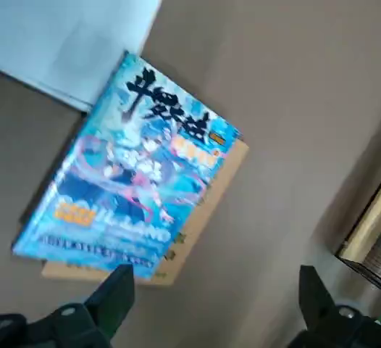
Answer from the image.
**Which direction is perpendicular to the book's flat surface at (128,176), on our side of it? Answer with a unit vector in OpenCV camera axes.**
(0.39, 0.39, -0.84)

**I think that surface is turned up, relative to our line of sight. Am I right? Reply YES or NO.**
NO

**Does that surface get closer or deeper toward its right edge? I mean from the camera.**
Deeper.

